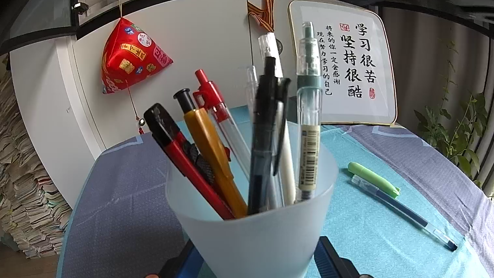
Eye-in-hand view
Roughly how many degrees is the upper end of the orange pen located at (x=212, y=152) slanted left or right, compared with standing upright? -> 13 deg left
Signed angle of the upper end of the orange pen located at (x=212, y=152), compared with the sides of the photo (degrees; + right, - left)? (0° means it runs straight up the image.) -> -25
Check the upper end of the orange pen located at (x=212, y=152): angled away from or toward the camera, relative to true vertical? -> away
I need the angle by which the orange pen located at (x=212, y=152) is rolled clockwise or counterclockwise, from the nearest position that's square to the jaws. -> 23 deg counterclockwise
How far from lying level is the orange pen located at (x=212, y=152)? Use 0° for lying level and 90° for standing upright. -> 62 deg
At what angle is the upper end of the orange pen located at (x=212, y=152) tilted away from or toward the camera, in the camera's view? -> 6 deg toward
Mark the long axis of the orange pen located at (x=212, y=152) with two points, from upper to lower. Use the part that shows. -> (x=184, y=88) and (x=243, y=216)
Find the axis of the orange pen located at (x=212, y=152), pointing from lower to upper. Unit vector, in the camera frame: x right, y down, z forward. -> (-0.39, -0.92, -0.09)
